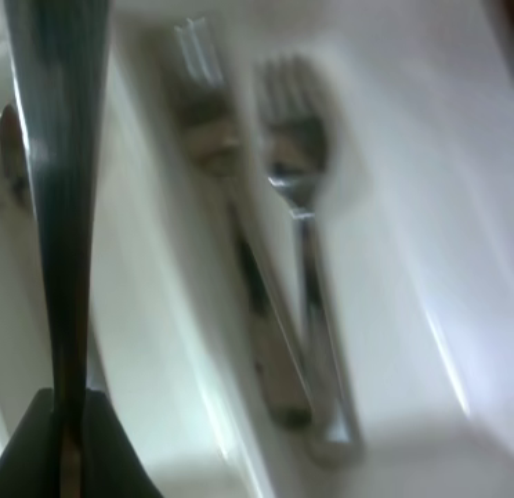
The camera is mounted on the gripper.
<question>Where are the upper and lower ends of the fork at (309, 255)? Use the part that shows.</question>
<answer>(283, 58) and (335, 465)</answer>
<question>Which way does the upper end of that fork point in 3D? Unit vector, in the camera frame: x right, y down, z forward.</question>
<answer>[-0.12, -0.99, -0.07]</answer>
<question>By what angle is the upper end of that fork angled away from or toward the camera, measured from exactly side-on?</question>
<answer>toward the camera by 7°</answer>
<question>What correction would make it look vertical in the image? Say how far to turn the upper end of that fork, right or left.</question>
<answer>turn it right by 7°</answer>
